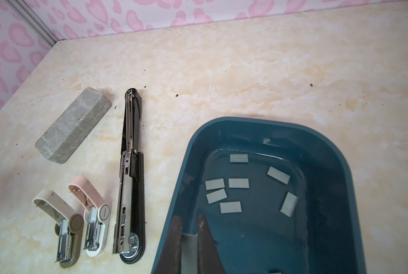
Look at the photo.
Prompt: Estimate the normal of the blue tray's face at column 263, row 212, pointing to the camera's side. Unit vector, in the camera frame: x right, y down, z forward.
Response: x=-0.15, y=-0.44, z=-0.89

